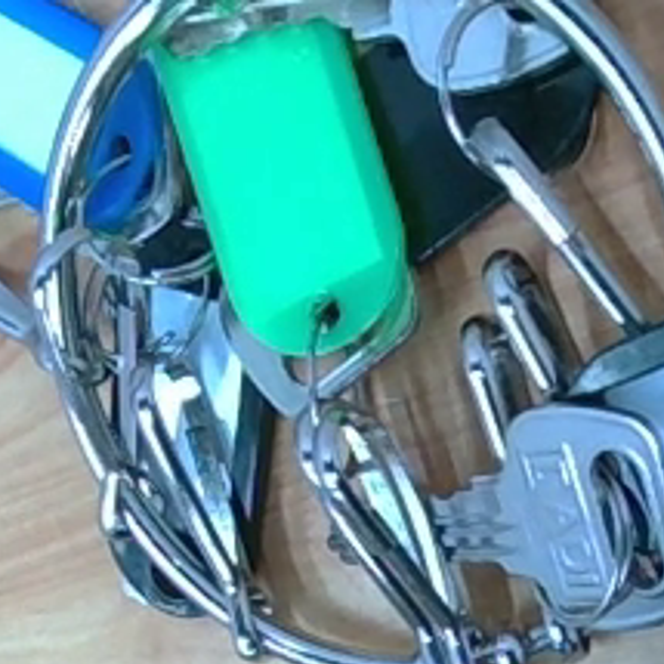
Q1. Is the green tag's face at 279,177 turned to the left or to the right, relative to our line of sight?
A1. left

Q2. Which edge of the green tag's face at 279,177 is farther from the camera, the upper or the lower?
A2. upper

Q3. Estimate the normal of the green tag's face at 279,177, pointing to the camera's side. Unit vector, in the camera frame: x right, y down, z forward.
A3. [-0.34, -0.15, -0.93]

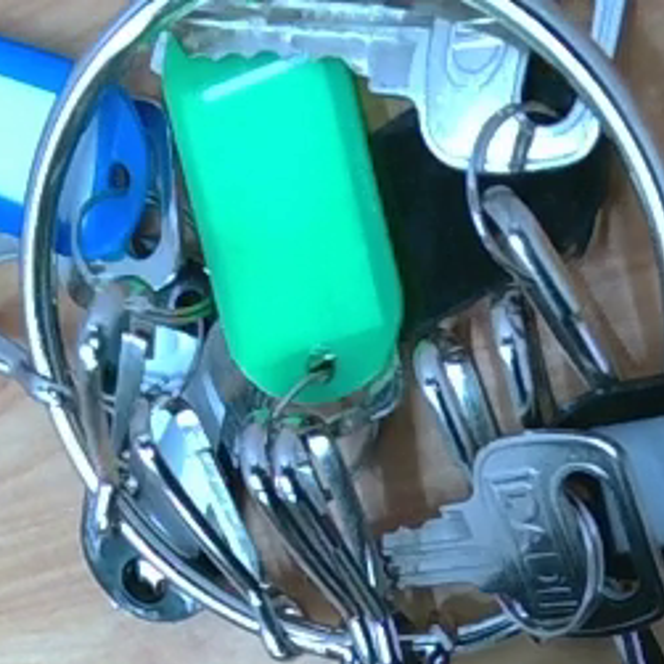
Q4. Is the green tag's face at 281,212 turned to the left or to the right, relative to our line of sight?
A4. left

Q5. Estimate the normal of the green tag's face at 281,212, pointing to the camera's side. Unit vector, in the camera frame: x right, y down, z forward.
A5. [-0.30, -0.02, -0.95]

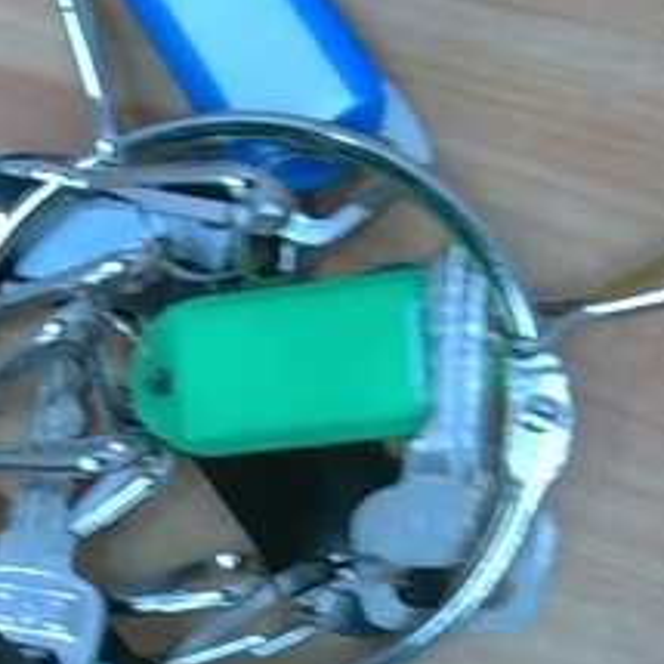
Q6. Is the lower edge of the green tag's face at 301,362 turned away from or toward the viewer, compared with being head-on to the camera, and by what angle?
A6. 4 deg toward

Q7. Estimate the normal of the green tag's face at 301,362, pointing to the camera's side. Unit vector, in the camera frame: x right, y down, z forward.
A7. [0.17, -0.09, -0.98]

